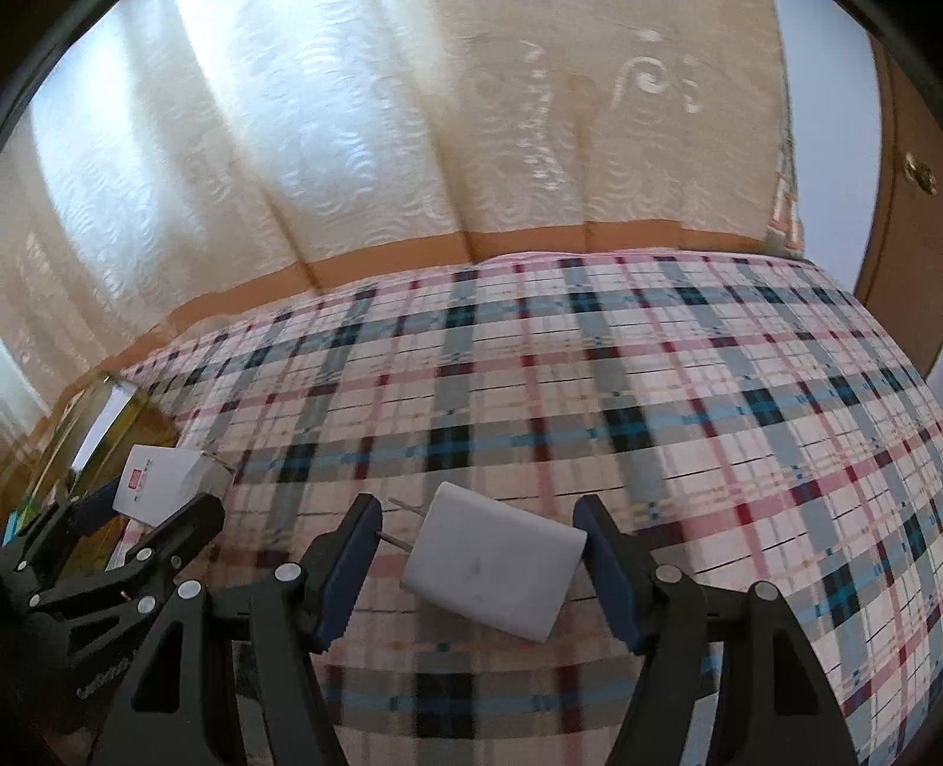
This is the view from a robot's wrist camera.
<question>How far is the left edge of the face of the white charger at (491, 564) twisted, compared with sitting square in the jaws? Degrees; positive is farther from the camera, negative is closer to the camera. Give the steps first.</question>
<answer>Normal (right, down, forward): x=-0.11, y=-0.38, z=-0.92
Line between the fingertips: x=1.00, y=0.00, z=-0.01
Result: 6</answer>
